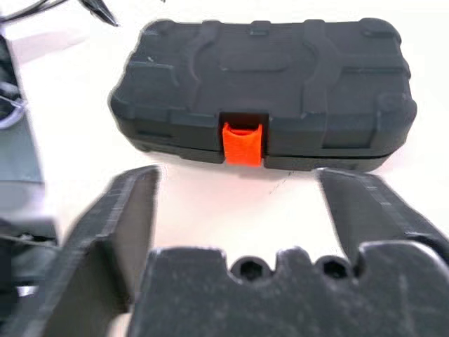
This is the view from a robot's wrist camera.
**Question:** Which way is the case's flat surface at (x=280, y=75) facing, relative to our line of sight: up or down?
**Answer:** Up

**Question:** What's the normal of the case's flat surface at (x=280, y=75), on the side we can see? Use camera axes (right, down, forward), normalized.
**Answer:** [-0.11, -0.51, -0.86]

